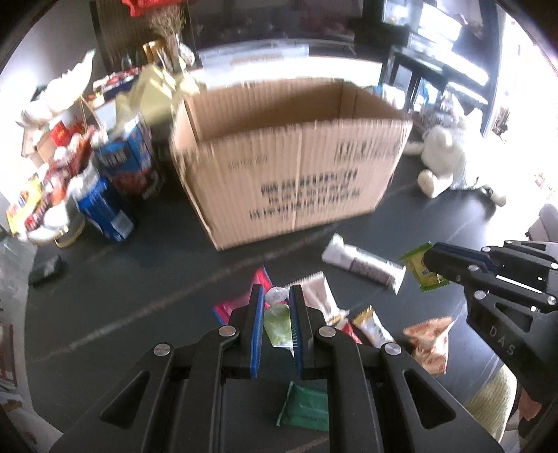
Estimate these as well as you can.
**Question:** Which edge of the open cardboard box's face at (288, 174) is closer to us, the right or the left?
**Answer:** the left edge

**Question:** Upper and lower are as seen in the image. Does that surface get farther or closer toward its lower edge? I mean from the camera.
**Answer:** farther

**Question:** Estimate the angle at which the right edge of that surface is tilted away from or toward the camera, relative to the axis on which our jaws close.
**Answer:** 15° away from the camera

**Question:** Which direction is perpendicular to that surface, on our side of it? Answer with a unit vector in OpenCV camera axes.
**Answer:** [0.27, 0.81, -0.52]

